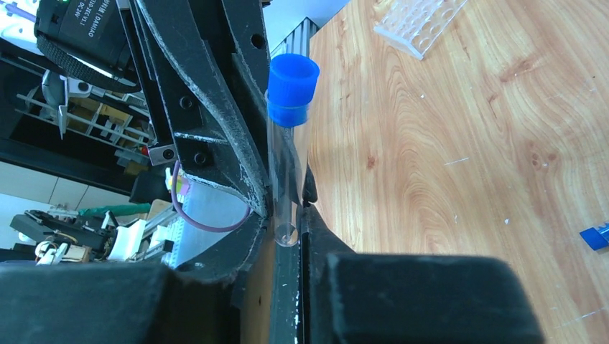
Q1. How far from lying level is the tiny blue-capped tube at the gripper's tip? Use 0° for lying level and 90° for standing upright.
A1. 38 deg

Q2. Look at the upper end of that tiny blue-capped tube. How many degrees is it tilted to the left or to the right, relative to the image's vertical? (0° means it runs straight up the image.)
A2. right by 2 deg

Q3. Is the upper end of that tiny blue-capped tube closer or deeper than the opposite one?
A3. closer

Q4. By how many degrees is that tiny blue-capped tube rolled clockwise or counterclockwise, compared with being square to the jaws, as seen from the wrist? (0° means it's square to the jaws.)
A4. CW by 4 deg

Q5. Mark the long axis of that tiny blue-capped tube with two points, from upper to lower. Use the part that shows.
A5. (290, 53) and (284, 246)

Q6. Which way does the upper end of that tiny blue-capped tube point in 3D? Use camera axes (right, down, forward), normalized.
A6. (0.06, -0.67, -0.74)

